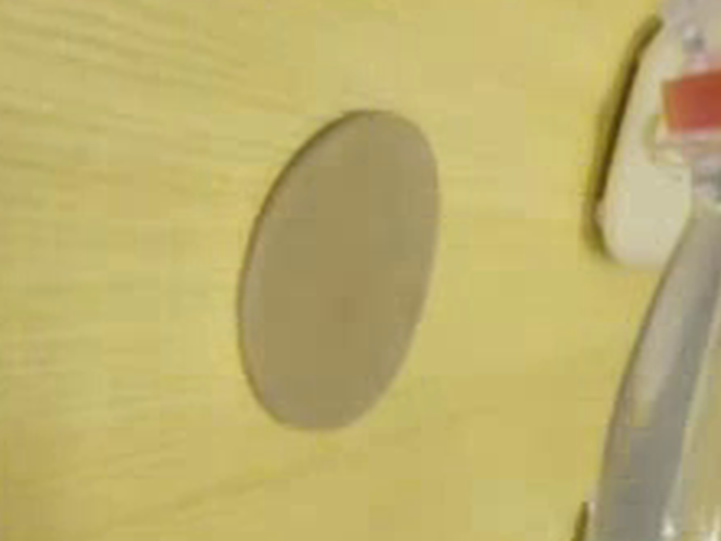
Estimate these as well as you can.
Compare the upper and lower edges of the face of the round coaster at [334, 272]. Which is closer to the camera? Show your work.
Normal (right, down, forward): [0.79, 0.18, -0.59]
Result: Upper.
